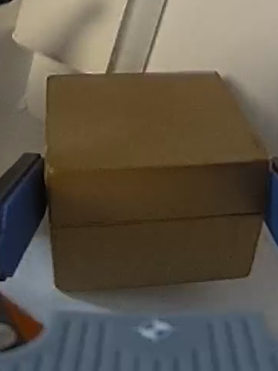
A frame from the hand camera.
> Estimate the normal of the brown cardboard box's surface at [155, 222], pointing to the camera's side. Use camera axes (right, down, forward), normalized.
[0.05, 0.53, -0.85]
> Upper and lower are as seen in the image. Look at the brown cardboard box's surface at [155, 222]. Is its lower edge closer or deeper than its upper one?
Deeper.
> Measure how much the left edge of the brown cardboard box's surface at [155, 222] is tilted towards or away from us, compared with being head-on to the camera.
5 deg towards us.
